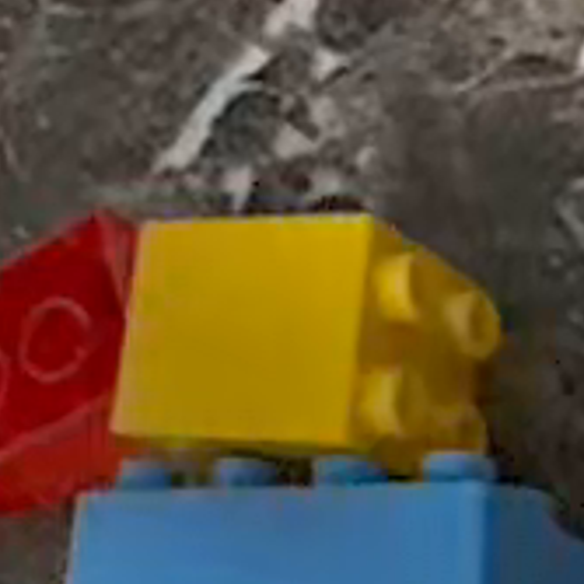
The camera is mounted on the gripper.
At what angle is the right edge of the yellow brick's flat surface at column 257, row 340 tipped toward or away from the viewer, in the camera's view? 33 deg toward
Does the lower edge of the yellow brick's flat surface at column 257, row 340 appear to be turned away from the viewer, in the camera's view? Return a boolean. False
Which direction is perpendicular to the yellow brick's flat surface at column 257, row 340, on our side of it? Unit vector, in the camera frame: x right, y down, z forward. (-0.51, -0.31, -0.80)
